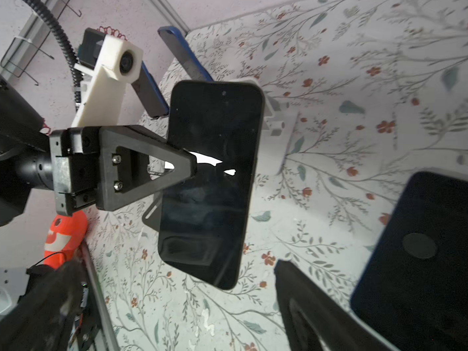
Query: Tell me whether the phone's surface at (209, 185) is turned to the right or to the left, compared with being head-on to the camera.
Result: left
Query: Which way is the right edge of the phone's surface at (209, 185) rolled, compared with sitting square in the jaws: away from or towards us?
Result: towards
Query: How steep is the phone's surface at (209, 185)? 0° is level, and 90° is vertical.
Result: 38 degrees
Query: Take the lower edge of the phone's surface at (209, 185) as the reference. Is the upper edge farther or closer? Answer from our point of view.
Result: closer
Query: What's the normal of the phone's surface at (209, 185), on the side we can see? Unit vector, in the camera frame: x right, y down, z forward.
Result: (-0.23, 0.18, -0.96)
